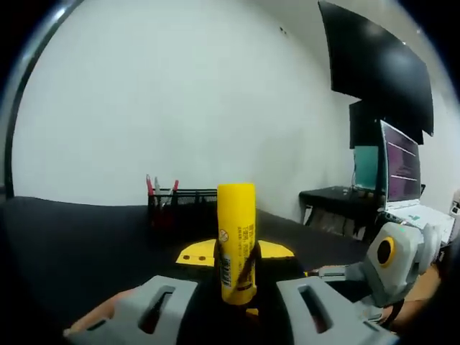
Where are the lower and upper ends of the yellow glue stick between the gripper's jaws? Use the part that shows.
column 234, row 305 and column 237, row 183

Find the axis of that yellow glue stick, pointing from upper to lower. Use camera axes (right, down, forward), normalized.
(-0.02, 0.99, -0.11)

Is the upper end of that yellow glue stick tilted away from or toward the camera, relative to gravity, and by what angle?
10° away

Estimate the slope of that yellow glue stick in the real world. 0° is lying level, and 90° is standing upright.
79°

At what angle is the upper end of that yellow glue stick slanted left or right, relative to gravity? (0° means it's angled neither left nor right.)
4° left

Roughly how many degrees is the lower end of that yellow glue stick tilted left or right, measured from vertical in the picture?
1° left

